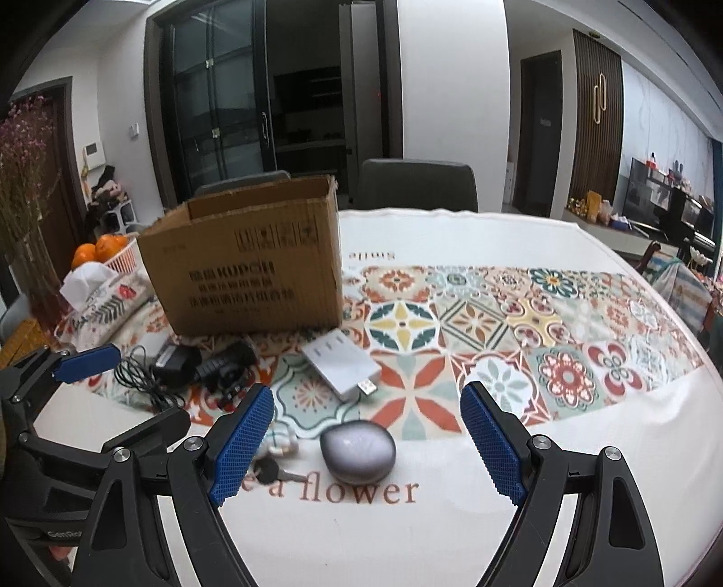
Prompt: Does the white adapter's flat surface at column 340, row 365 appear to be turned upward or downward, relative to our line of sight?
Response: up

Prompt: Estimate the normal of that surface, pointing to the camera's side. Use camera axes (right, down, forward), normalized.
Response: [-0.05, -0.83, -0.56]

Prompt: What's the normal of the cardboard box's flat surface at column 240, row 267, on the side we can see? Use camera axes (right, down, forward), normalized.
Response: [0.06, 0.56, -0.83]

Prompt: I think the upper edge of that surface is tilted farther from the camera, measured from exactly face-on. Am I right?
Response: no

